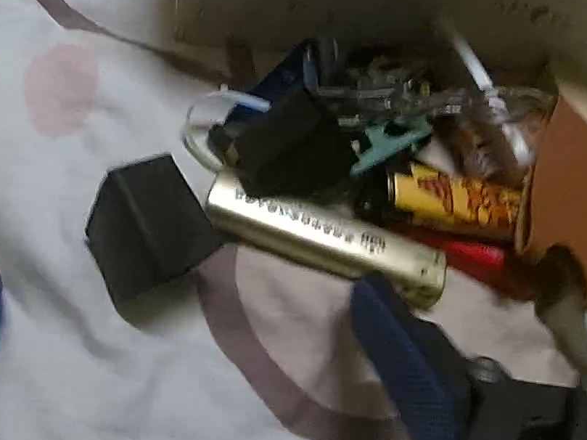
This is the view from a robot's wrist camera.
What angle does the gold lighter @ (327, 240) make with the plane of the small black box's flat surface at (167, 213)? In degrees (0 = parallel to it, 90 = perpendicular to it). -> 9°
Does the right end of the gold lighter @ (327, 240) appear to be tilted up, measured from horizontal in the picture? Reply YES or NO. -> NO
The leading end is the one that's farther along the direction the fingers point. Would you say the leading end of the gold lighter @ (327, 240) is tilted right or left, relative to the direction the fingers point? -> Left
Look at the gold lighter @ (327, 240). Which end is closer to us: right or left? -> Left
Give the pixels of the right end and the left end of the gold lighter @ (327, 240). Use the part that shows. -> (448, 277) and (206, 200)
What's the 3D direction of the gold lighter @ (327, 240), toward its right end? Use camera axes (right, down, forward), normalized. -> [0.94, 0.31, 0.14]
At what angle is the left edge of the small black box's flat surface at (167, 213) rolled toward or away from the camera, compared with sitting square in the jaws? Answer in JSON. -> {"direction": "toward", "degrees": 13}
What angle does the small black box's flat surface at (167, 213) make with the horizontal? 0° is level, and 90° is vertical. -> 5°
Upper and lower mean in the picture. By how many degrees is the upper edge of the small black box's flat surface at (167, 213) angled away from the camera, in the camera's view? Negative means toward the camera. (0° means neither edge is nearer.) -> 32
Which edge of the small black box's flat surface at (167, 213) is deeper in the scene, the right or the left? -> Right
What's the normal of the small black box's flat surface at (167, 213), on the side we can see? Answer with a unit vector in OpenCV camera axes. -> [0.44, -0.51, -0.74]
